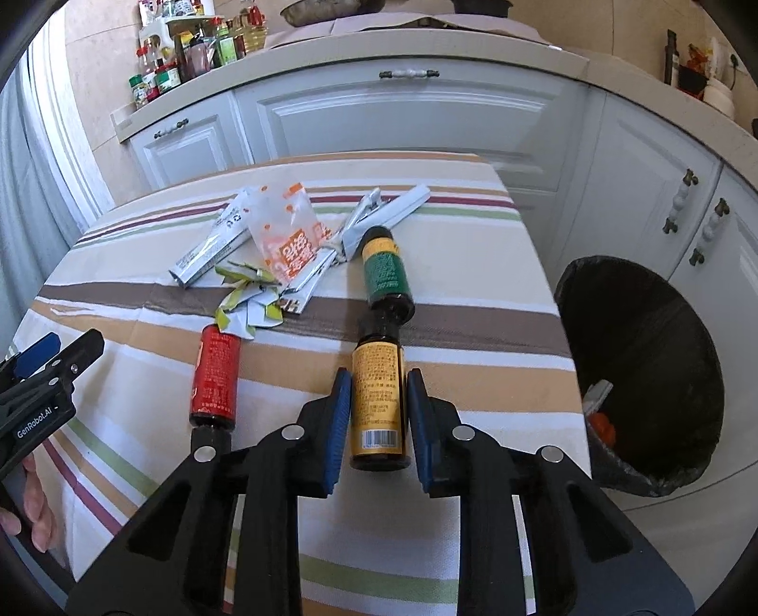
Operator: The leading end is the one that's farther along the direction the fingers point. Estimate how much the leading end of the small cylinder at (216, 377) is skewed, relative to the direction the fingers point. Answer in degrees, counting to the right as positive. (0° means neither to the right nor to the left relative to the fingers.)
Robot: -13
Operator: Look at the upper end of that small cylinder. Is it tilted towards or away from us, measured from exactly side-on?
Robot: away from us
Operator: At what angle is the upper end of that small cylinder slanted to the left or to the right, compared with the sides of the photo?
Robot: 6° to the right
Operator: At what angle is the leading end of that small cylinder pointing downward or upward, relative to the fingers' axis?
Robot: 35° upward
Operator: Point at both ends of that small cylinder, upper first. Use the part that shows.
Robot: (223, 326) and (213, 429)
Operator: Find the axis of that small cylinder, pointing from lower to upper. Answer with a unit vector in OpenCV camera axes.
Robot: (-0.19, -0.76, 0.62)
